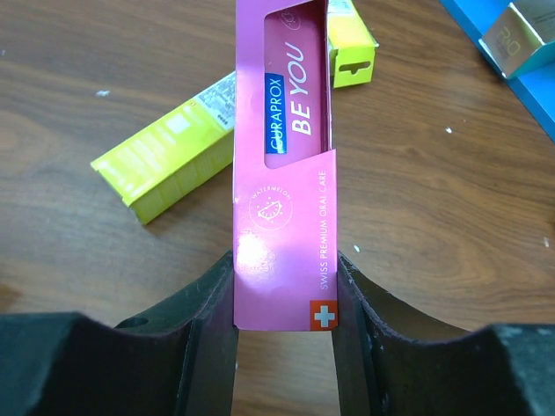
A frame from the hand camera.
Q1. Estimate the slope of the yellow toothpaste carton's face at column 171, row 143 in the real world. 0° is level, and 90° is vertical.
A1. 4°

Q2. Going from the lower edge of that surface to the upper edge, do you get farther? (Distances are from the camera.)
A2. yes

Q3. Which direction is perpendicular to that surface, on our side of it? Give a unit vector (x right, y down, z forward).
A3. (0.10, -0.38, -0.92)

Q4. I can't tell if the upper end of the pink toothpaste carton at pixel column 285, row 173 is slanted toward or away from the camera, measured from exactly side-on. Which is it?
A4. away

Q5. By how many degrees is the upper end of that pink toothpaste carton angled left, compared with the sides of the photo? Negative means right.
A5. 1

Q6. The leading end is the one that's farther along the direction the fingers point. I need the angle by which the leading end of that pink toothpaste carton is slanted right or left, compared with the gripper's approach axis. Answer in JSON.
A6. {"direction": "left", "degrees": 1}

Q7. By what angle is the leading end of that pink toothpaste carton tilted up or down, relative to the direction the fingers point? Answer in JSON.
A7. {"direction": "up", "degrees": 28}

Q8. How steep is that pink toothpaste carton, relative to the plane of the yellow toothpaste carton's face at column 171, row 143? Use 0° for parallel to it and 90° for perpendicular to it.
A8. 9°

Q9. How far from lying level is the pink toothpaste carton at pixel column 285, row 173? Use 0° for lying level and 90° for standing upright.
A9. 7°

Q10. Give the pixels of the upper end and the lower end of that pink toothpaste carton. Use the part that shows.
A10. column 283, row 0 and column 287, row 330

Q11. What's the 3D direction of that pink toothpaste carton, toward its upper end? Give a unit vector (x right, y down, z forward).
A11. (-0.01, -0.97, 0.22)

